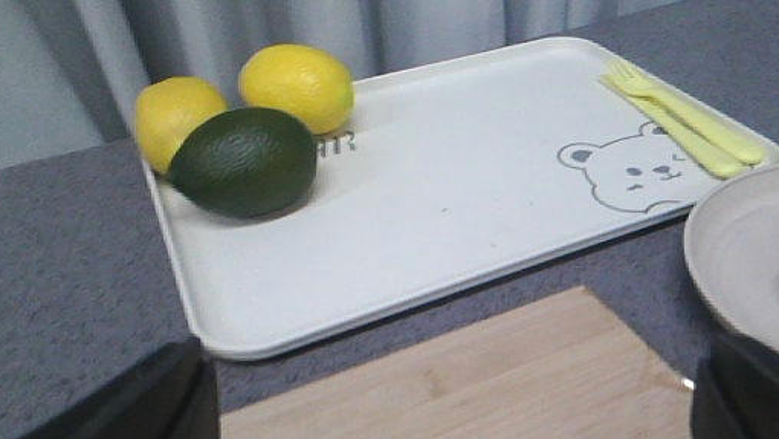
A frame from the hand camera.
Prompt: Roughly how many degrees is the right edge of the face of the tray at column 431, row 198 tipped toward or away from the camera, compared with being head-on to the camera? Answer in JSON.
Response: {"direction": "toward", "degrees": 6}

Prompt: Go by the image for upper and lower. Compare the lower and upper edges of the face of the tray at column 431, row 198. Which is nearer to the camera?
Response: the lower edge

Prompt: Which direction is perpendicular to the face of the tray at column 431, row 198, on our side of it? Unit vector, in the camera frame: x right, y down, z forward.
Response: (-0.09, -0.82, -0.56)

